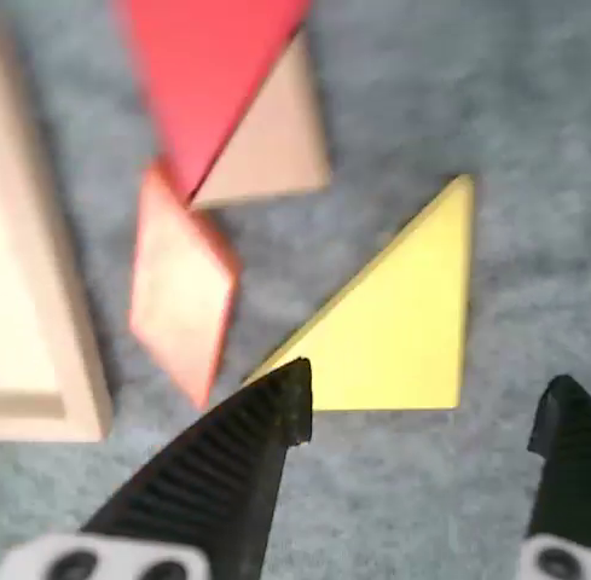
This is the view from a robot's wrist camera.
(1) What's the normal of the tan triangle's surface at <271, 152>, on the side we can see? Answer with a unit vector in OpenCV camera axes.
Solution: x=-0.10, y=0.47, z=-0.88
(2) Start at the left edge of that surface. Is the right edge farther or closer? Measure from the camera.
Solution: Closer
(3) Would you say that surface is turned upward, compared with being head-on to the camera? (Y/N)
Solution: N
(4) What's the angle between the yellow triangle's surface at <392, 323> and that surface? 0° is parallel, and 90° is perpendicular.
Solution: 2°
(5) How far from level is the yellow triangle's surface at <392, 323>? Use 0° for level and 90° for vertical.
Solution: 1°
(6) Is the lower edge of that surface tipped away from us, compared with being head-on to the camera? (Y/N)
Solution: Y
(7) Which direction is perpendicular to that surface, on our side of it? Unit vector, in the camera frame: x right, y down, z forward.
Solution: x=-0.11, y=0.49, z=-0.86
